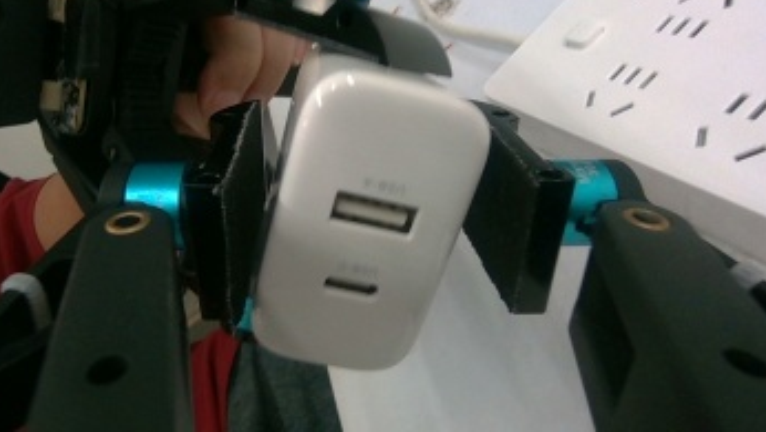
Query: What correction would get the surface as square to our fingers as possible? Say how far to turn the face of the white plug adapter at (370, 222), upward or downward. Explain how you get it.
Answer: Normal (right, down, forward): x=0.14, y=0.38, z=-0.91
Fingers: x=-0.12, y=-0.40, z=0.91
Result: Turn it downward by 1°.
